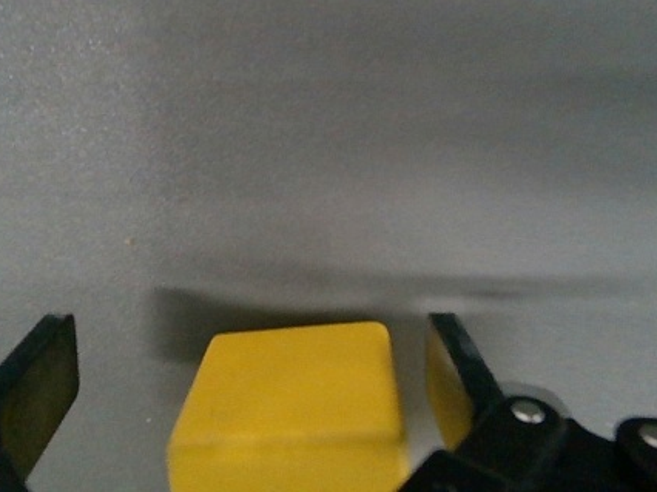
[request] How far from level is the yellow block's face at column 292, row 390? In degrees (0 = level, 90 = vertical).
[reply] 85°
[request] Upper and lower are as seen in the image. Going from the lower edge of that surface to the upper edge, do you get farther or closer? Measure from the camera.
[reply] farther
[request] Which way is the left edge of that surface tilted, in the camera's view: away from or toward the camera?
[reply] away
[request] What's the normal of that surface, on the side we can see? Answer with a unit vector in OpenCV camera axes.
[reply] [-0.08, -0.92, -0.39]
